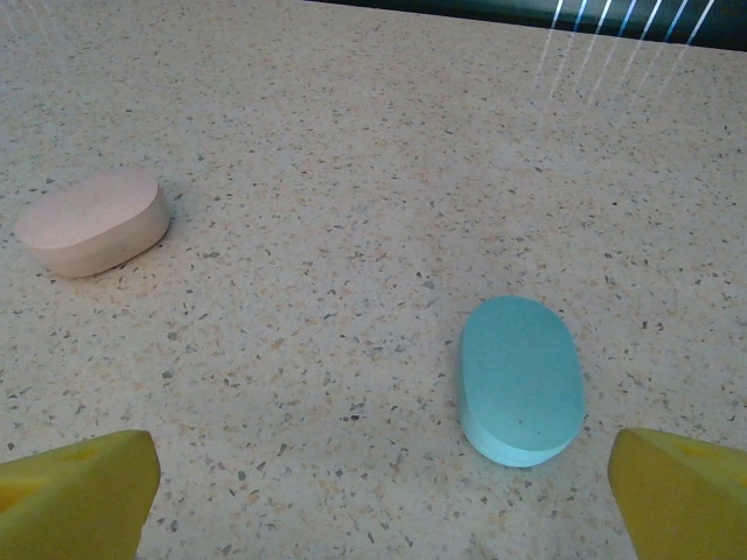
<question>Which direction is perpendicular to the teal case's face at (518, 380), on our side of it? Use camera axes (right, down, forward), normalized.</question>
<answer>x=0.01, y=-0.60, z=-0.80</answer>
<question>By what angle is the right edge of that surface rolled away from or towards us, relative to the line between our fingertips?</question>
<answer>Away by 2°</answer>
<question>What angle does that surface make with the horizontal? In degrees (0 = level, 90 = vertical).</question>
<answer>1°</answer>
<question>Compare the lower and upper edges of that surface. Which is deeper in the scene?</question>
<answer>Upper</answer>
